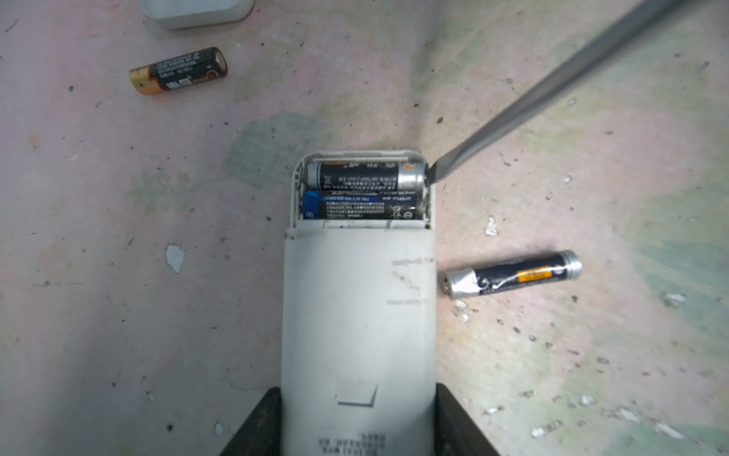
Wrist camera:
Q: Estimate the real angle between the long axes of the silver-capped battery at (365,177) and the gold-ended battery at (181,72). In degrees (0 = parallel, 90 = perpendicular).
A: 11 deg.
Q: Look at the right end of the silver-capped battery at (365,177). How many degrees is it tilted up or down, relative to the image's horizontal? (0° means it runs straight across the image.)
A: Down by 1 deg.
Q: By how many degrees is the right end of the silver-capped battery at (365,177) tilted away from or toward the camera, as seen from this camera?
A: Toward by 4 deg.
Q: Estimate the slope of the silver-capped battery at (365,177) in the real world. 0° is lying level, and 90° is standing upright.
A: 4 deg.
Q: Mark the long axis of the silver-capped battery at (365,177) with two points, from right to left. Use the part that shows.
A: (425,178) and (306,176)
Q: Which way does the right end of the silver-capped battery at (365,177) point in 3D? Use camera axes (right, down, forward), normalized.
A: [1.00, 0.04, -0.06]
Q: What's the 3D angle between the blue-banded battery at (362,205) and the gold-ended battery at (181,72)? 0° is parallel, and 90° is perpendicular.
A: 11 deg.
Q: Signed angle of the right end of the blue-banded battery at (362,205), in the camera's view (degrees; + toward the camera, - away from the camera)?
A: 2
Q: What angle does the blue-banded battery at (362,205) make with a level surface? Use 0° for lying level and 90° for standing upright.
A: 6 deg.
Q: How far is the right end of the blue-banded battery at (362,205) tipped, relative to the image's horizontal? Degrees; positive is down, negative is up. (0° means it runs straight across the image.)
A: 1
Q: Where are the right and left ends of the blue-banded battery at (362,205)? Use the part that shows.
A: (423,207) and (301,204)
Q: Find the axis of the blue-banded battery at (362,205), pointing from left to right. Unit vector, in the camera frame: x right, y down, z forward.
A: [1.00, 0.02, -0.03]
